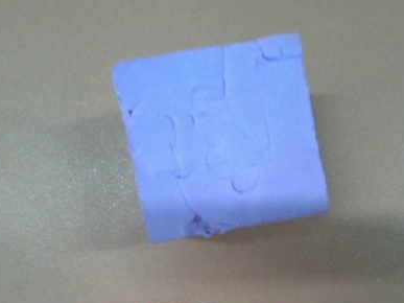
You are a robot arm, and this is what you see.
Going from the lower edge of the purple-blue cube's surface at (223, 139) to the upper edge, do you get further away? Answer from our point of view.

Yes

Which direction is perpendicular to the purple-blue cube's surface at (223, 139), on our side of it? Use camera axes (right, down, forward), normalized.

(-0.01, -0.17, -0.98)

